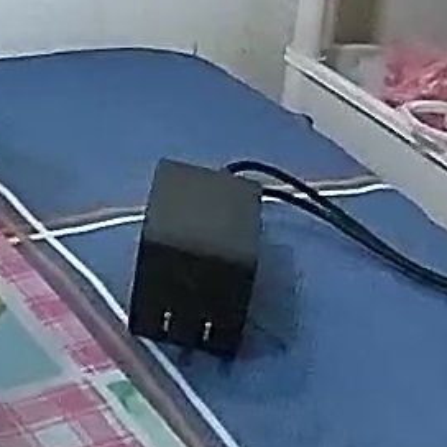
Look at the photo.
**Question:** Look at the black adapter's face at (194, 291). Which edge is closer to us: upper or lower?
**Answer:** the upper edge

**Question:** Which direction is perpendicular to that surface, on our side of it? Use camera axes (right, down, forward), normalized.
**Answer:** x=-0.03, y=0.39, z=-0.92

